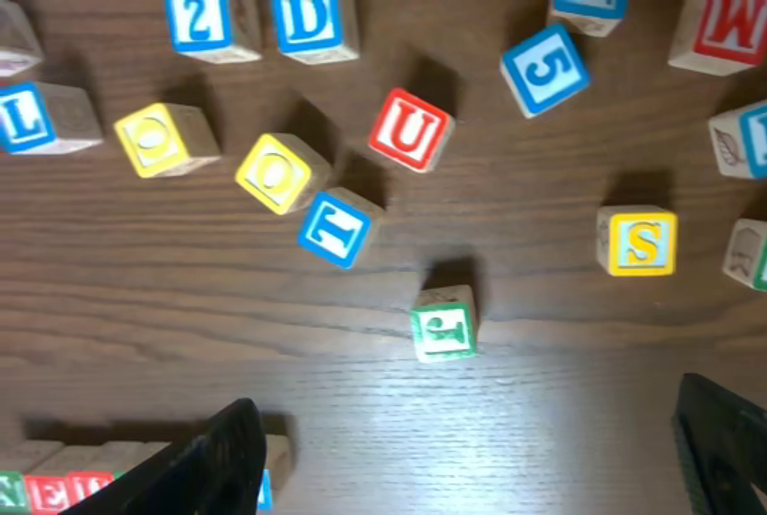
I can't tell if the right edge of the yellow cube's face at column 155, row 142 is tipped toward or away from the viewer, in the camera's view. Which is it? toward
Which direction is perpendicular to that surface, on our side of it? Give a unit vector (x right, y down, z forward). (-0.25, 0.23, -0.94)
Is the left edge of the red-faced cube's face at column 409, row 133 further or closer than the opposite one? further
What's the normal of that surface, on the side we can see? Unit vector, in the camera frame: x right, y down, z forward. (-0.24, 0.23, -0.94)
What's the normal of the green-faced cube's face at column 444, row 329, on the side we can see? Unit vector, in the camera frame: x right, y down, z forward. (-0.23, 0.22, -0.95)
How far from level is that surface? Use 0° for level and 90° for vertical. 1 deg
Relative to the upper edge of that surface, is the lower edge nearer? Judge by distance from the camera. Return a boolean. false
